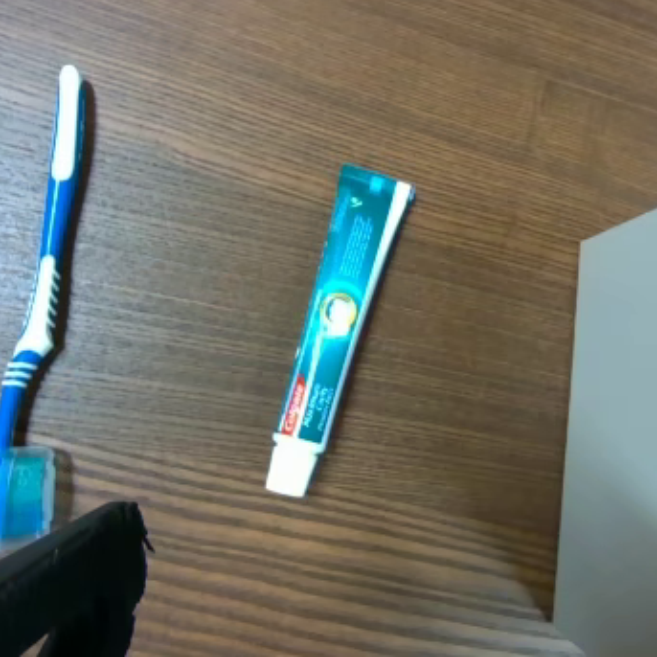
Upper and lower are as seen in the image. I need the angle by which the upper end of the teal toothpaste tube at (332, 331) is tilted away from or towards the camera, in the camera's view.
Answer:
12 degrees away
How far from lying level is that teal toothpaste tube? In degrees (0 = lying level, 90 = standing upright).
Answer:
5 degrees
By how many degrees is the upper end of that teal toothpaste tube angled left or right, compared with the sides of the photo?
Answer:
16 degrees right
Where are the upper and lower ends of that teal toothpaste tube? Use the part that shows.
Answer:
(379, 174) and (284, 494)
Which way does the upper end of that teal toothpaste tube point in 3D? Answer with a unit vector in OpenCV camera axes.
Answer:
[0.27, -0.94, 0.20]
